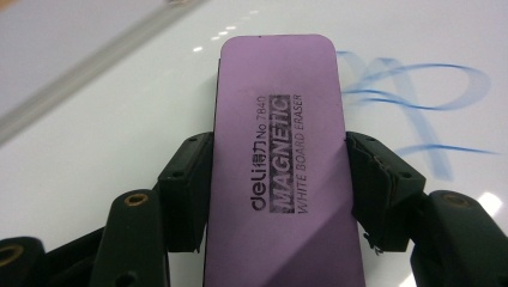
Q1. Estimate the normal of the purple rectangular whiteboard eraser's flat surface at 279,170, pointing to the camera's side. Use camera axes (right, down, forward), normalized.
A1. x=-0.03, y=-0.35, z=-0.94

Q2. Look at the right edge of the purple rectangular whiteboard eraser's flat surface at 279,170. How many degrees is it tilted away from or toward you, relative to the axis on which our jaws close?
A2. Toward by 2°

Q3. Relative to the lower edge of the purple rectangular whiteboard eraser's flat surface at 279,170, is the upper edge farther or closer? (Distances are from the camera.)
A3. Farther

